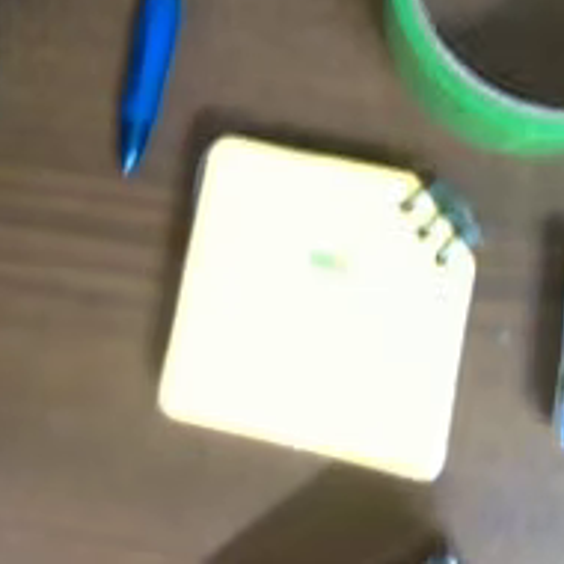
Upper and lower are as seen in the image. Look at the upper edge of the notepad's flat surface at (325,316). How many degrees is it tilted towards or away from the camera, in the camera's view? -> towards by 6 degrees
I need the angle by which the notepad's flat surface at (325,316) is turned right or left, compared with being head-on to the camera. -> left by 2 degrees
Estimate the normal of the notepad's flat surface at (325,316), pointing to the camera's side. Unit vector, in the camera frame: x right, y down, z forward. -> (-0.08, 0.08, -0.99)
